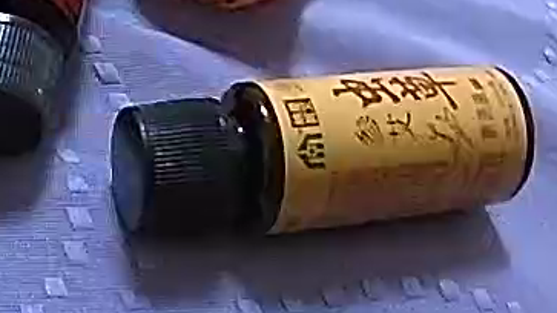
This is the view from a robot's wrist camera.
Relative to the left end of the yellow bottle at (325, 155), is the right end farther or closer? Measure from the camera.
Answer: farther
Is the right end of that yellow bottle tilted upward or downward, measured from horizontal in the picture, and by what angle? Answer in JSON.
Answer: {"direction": "up", "degrees": 7}
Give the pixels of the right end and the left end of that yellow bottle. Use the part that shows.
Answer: (536, 130) and (111, 179)
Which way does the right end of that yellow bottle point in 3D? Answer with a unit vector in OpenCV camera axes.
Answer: (0.93, -0.10, 0.34)
